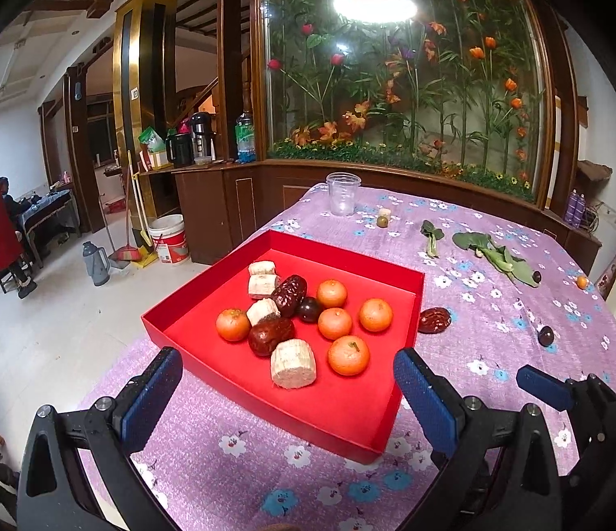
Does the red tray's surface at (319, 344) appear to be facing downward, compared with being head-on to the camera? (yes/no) no
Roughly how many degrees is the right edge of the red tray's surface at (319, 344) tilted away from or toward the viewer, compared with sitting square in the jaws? 0 deg
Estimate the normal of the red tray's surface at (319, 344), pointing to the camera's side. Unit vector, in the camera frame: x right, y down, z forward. (0.06, -0.84, -0.54)
